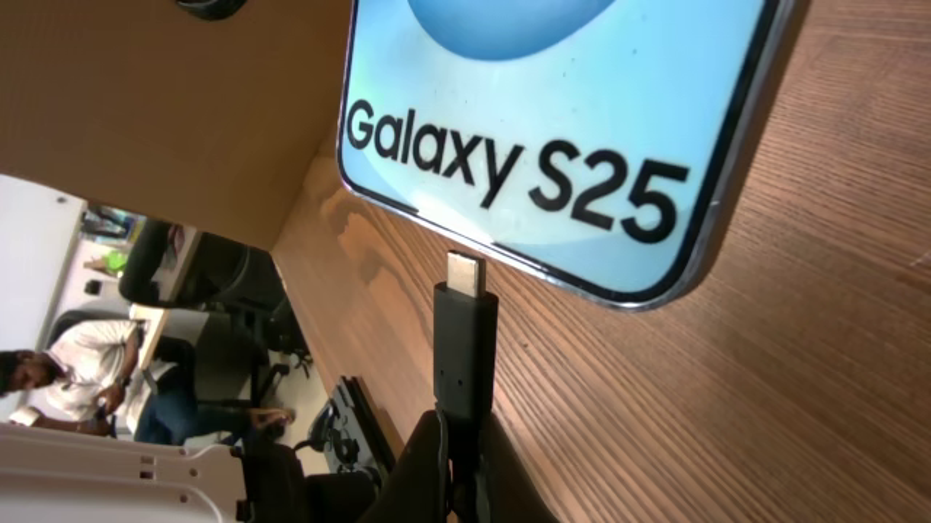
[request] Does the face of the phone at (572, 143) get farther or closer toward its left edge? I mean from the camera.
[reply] farther
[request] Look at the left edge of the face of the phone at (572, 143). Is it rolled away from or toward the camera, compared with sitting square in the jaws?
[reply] away from the camera
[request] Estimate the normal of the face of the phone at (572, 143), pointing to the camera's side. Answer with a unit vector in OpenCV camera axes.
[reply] [-0.68, 0.07, -0.73]
